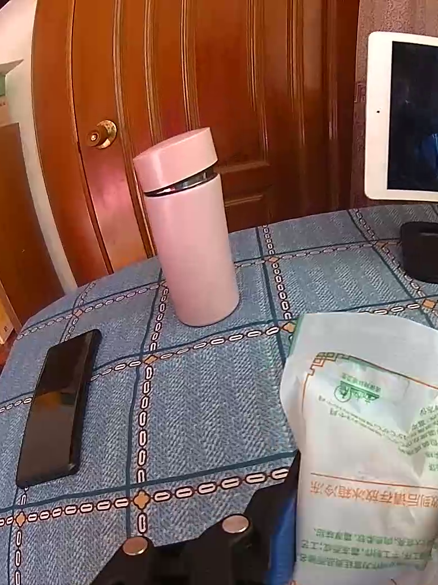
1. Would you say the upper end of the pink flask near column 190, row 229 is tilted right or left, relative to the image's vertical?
Left.
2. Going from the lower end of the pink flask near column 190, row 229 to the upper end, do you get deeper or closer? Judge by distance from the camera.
Closer.
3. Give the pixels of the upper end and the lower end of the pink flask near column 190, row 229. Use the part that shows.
column 177, row 133 and column 212, row 324
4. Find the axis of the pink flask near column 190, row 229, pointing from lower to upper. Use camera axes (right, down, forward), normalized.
(-0.20, -0.83, -0.52)
